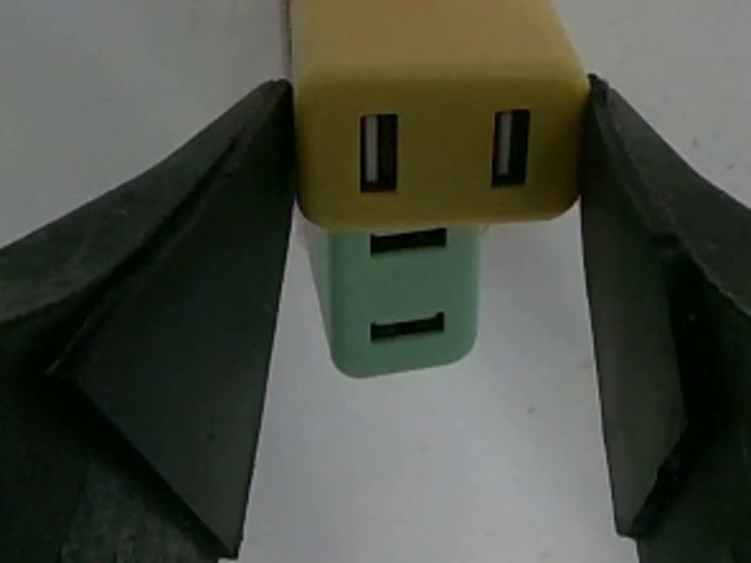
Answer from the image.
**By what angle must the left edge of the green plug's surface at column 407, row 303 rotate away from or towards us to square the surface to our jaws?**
Turn it 15° away from us.

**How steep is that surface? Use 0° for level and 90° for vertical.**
1°.

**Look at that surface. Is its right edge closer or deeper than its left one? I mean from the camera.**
Deeper.

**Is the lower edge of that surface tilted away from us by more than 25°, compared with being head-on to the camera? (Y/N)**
Y

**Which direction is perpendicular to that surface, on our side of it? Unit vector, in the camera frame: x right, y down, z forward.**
(0.17, 0.62, -0.77)

